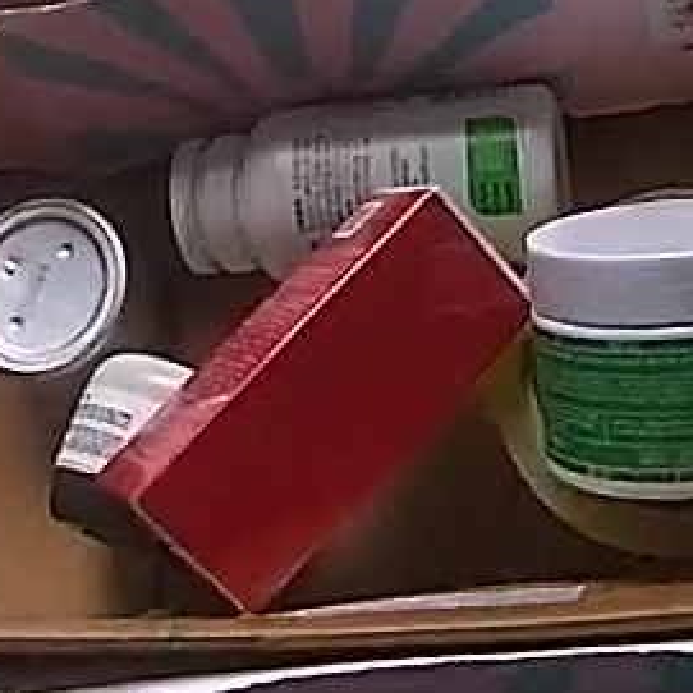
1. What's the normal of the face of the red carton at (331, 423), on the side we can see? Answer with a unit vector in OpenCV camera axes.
[0.33, 0.06, -0.94]
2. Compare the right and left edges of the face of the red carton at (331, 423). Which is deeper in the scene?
The right edge
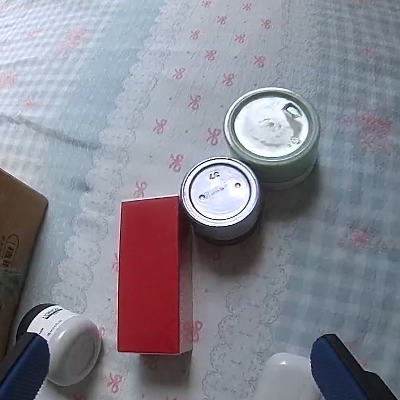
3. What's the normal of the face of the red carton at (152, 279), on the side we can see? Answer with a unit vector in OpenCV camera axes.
[-0.18, -0.36, -0.92]
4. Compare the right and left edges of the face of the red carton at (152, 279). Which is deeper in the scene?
The left edge
